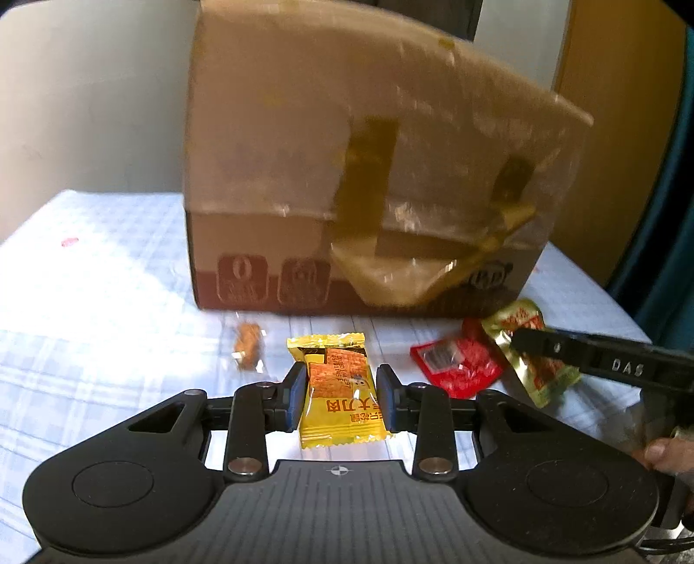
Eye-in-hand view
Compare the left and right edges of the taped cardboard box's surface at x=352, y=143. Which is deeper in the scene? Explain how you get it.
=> Normal (right, down, forward): x=0.14, y=0.59, z=-0.80
Result: the right edge
